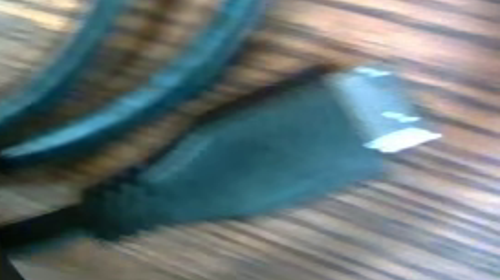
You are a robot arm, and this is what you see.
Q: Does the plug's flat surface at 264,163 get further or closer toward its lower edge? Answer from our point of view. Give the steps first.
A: Normal (right, down, forward): (0.13, 0.30, -0.94)
Result: further
